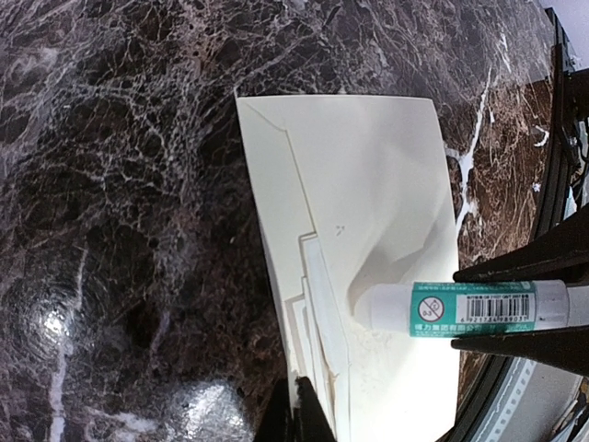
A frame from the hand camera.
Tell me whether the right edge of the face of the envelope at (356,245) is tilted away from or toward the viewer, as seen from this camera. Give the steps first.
Normal (right, down, forward): x=0.43, y=0.00, z=-0.90
Result: away from the viewer
